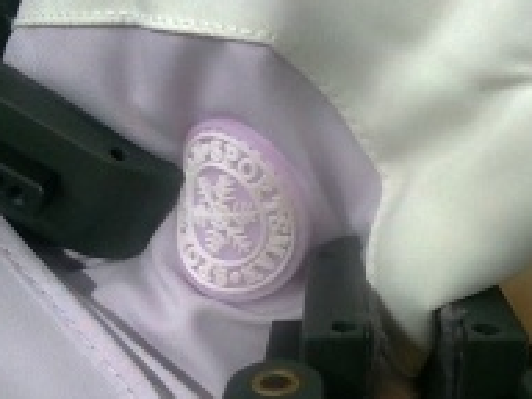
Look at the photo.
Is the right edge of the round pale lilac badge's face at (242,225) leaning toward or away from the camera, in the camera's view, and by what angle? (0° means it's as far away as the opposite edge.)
toward the camera by 5 degrees
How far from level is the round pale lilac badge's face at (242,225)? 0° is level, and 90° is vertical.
57 degrees
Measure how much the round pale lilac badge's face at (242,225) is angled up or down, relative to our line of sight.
down by 19 degrees
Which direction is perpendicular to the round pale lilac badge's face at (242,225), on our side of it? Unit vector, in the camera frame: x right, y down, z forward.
(-0.04, 0.28, -0.96)
